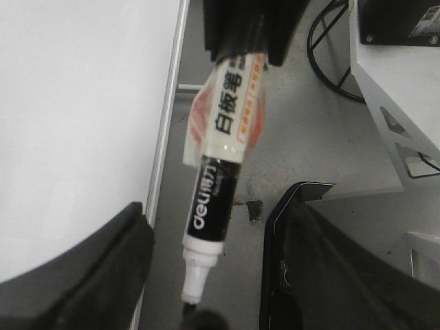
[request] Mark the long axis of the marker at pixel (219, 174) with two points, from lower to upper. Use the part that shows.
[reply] (189, 305) and (247, 50)
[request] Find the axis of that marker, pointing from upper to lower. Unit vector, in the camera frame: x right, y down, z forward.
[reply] [-0.22, 0.98, 0.01]
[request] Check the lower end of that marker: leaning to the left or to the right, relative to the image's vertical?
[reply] to the left
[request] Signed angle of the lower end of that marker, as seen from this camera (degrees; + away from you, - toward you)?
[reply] 2
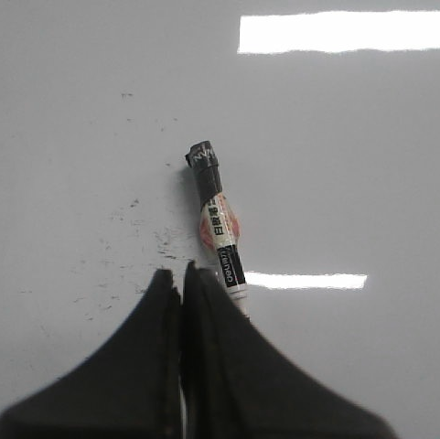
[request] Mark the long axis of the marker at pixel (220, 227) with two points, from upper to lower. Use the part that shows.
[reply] (199, 142) and (242, 314)
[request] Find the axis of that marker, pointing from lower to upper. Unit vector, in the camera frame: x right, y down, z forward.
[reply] [-0.24, -0.96, 0.14]
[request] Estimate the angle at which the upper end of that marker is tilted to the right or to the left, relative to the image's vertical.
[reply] 14 deg to the left
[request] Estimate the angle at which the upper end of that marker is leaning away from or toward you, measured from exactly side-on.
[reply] 7 deg away from me
